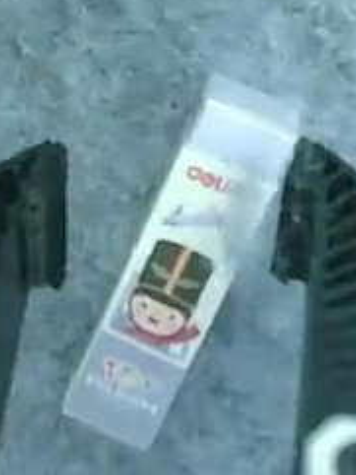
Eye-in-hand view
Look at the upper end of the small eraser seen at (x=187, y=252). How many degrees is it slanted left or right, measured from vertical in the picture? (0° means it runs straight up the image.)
26° right
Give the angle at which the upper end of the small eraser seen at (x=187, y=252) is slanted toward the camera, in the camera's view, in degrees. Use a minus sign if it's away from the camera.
24
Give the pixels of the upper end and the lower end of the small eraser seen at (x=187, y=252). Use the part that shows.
(x=266, y=88) and (x=99, y=433)
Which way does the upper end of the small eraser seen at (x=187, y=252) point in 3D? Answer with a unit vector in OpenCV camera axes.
x=0.42, y=-0.83, z=-0.38
